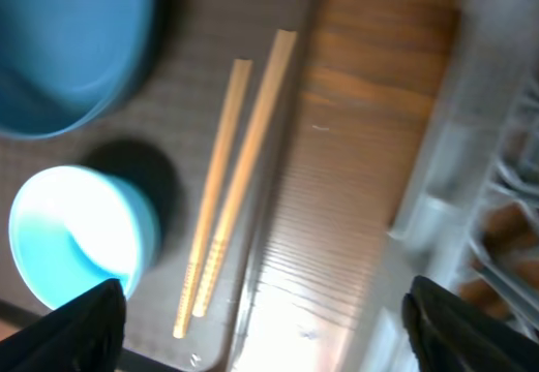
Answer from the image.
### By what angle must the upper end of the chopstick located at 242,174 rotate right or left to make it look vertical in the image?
turn it 18° left

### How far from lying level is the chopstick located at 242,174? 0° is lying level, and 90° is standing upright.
1°

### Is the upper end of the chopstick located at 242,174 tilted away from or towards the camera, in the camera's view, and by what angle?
12° towards

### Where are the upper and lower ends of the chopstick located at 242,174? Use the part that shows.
289,30 and 196,316

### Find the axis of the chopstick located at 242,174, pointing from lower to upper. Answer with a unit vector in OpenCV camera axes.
x=0.32, y=-0.93, z=-0.18

